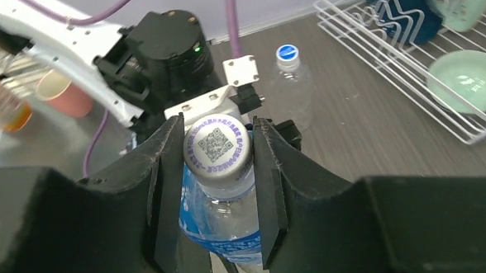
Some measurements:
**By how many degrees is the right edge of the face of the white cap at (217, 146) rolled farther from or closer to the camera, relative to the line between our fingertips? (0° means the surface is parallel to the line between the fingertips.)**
8° closer to the camera

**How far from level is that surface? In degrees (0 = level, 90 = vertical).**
7°

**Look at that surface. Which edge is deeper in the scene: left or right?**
The left edge

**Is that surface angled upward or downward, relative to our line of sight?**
Upward

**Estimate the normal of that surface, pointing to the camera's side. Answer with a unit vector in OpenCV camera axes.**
[-0.09, -0.34, -0.94]

